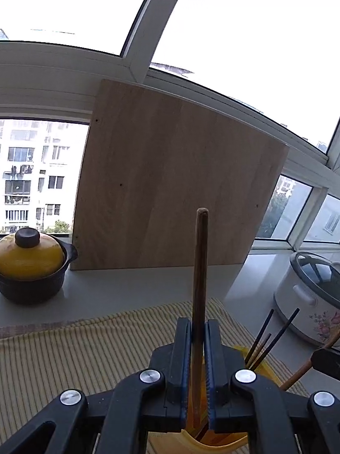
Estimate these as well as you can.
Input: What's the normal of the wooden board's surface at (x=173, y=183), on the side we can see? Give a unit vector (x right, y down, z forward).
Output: [0.44, 0.42, -0.79]
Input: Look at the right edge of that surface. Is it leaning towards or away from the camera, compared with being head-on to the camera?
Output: Away
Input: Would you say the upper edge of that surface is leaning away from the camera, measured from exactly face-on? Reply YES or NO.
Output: NO
